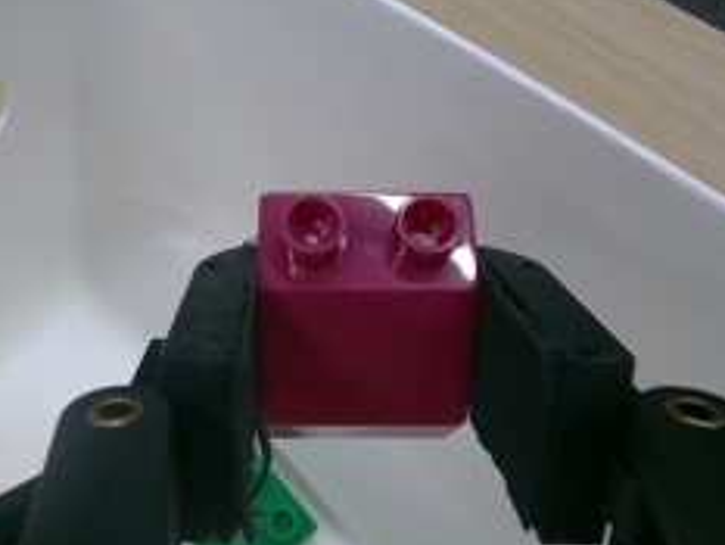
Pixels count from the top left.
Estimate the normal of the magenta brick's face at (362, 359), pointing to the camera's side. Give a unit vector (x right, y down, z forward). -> (0.04, 0.37, -0.93)
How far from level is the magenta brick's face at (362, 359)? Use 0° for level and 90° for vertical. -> 48°
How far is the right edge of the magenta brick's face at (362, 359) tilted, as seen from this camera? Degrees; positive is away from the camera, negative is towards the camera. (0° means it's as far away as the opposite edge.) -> 2
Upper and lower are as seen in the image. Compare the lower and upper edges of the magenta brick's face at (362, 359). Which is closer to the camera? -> the upper edge
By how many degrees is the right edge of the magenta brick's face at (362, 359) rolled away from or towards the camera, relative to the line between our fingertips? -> 3° towards the camera
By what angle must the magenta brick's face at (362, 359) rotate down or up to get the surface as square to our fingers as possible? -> turn it 2° up
